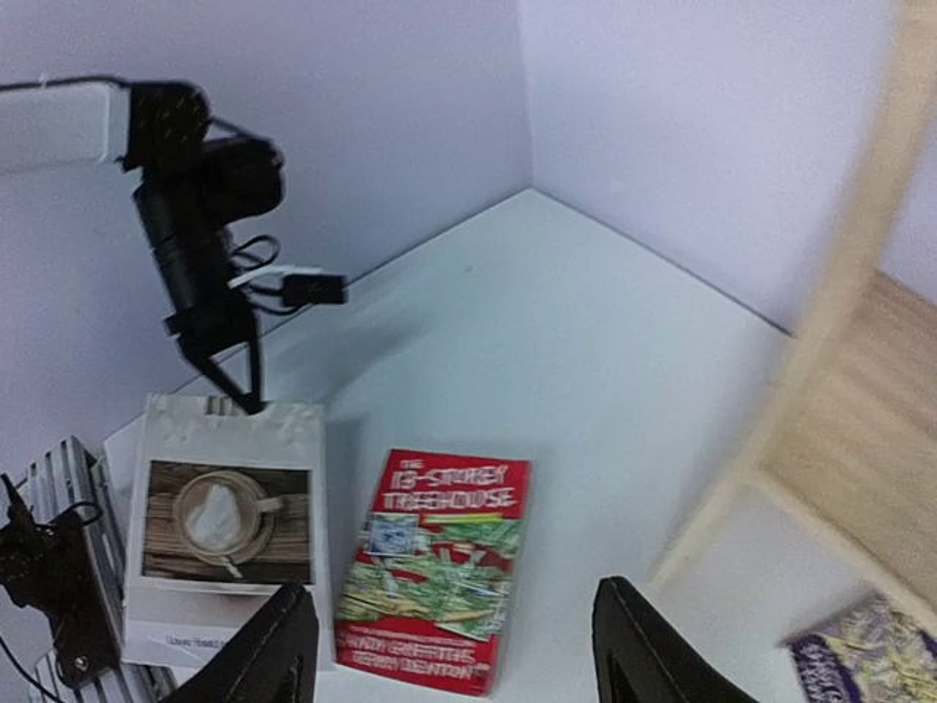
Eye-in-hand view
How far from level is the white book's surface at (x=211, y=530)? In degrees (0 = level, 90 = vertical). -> 20°
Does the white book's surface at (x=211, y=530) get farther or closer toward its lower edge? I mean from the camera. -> Closer
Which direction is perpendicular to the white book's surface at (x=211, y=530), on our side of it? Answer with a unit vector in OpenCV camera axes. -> x=0.23, y=-0.60, z=-0.77
